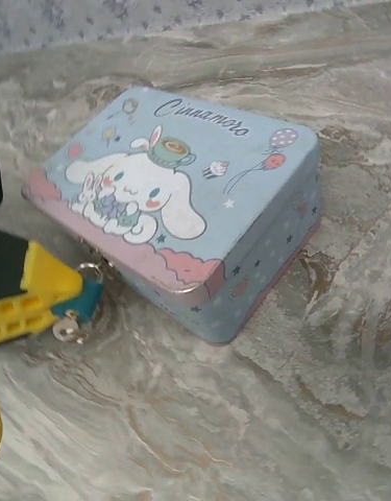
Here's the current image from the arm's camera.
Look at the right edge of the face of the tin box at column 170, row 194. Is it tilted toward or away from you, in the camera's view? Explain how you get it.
Normal (right, down, forward): x=-0.29, y=-0.57, z=-0.77
Result: Toward me.
